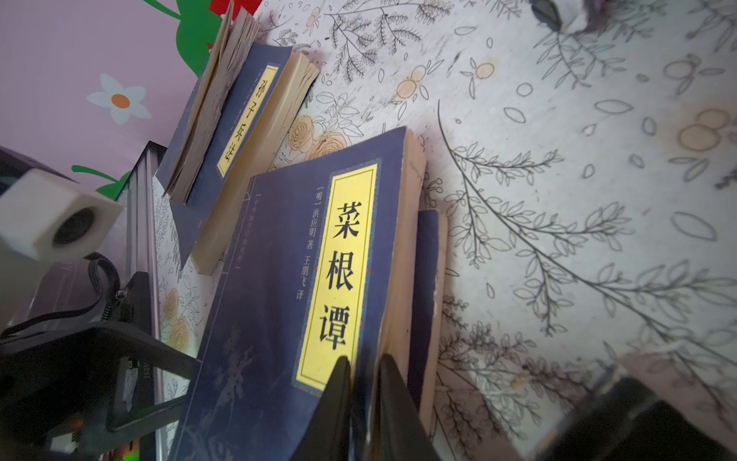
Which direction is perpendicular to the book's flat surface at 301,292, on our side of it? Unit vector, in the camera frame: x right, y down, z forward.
[-0.59, -0.30, -0.75]
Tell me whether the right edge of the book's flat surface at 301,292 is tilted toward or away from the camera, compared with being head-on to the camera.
toward the camera
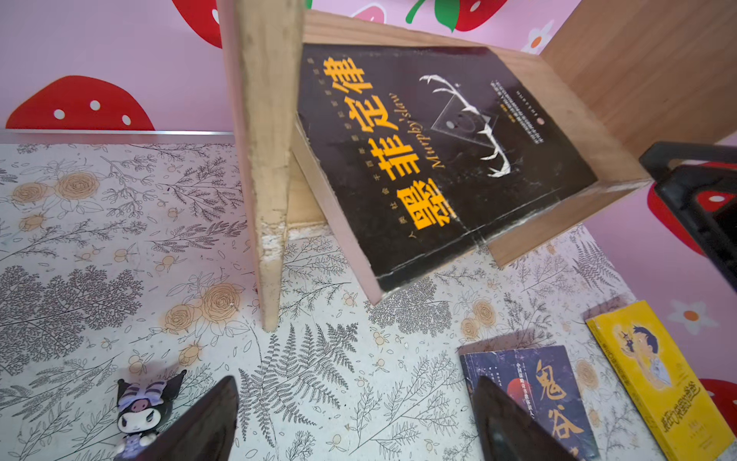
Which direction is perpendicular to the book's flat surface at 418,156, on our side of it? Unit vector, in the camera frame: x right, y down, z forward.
[0.32, -0.48, -0.82]
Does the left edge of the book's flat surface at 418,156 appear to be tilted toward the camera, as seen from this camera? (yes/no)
yes
